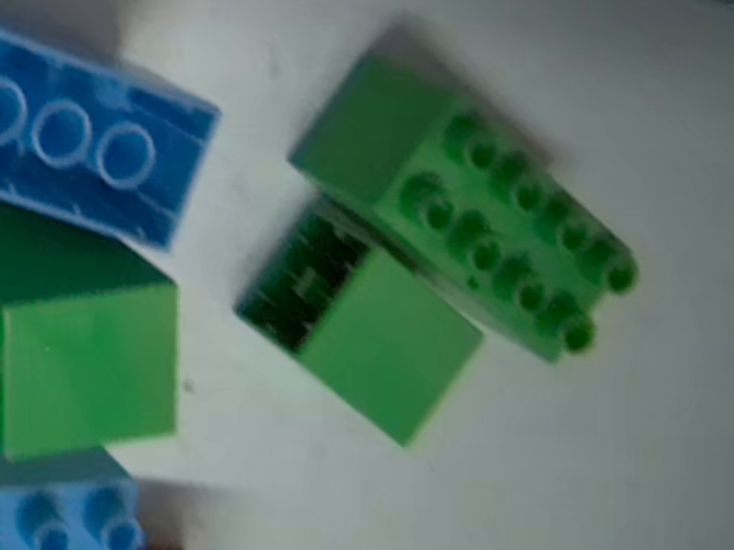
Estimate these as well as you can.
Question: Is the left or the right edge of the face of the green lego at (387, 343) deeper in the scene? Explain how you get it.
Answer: Normal (right, down, forward): x=0.70, y=0.43, z=-0.57
Result: right

